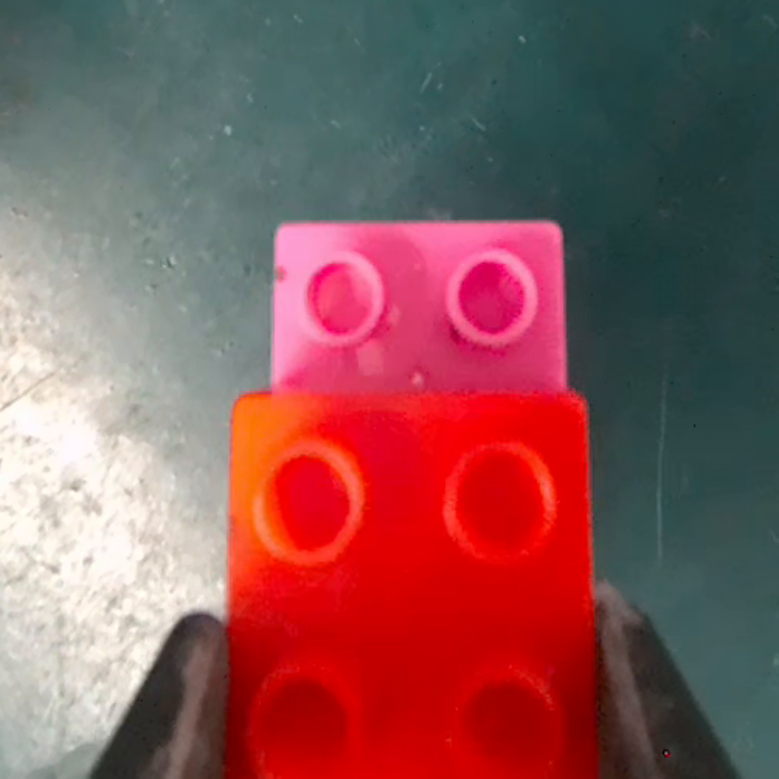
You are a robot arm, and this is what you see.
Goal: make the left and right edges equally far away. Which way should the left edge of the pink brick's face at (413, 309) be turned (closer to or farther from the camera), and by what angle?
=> Turn it closer to the camera by 2°.
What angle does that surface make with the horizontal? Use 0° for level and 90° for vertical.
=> 15°.
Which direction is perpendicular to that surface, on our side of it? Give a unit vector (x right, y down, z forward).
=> (-0.07, 0.05, -1.00)
